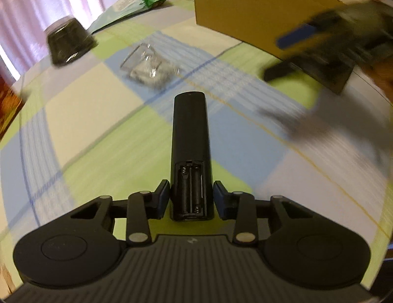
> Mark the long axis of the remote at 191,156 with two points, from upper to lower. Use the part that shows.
190,91 and 191,221
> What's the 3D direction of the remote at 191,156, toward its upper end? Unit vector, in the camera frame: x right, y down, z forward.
(-0.02, -0.87, 0.49)
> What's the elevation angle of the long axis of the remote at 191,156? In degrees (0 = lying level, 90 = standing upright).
2 degrees
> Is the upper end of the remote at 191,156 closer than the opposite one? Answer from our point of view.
No
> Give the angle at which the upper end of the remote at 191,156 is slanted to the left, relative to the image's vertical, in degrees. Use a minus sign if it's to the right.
1
